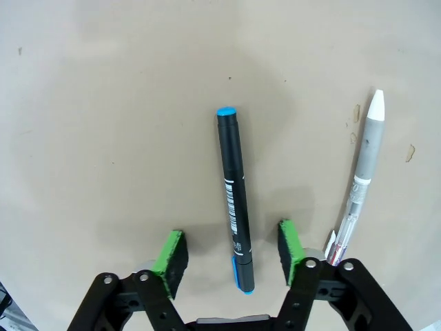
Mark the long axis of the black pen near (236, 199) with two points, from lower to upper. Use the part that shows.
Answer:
(246, 292) and (225, 107)
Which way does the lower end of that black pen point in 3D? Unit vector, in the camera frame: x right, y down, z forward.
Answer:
(0.13, 0.89, 0.43)
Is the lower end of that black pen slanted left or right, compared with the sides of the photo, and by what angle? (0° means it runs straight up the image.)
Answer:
6 deg right
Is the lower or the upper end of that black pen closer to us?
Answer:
upper
